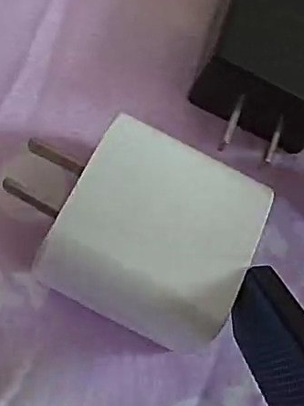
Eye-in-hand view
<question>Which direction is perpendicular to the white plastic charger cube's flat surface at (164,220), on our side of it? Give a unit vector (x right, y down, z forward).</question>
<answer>(0.23, -0.24, -0.94)</answer>
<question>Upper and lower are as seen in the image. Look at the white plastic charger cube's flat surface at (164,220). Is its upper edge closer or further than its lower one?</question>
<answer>further</answer>
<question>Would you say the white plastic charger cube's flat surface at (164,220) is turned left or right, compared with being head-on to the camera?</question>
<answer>right</answer>
